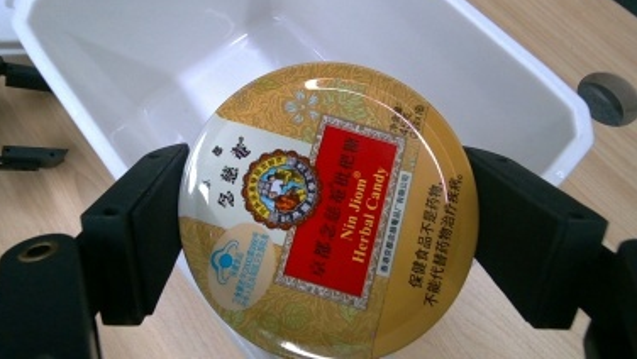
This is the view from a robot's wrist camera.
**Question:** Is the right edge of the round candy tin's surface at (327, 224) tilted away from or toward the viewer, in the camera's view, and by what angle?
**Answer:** 5° away.

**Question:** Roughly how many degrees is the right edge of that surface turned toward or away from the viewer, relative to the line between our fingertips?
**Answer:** 0°.

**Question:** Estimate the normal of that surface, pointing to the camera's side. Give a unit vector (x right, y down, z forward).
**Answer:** (0.07, -0.07, -1.00)

